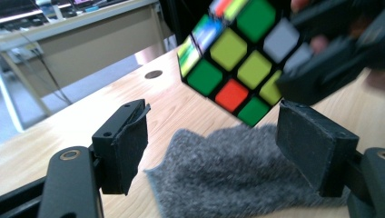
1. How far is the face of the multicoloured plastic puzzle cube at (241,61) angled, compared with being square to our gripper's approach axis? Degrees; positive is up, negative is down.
-15
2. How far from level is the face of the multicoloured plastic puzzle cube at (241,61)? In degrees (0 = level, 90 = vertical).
87°
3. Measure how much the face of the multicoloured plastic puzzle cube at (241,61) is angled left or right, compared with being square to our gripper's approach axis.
3° right
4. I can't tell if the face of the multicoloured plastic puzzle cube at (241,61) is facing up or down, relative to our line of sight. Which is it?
Down
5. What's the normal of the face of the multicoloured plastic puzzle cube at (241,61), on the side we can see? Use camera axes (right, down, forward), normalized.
[0.05, 0.53, -0.84]
